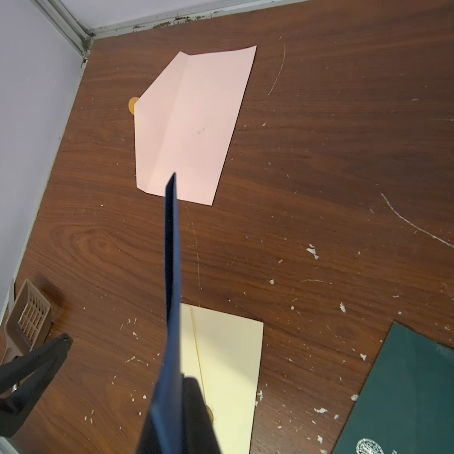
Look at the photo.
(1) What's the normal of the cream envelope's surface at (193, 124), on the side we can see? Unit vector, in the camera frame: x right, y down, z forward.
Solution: [-0.26, -0.28, -0.92]
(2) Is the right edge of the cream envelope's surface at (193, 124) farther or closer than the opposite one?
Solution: closer
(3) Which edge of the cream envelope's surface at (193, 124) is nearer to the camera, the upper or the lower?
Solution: lower
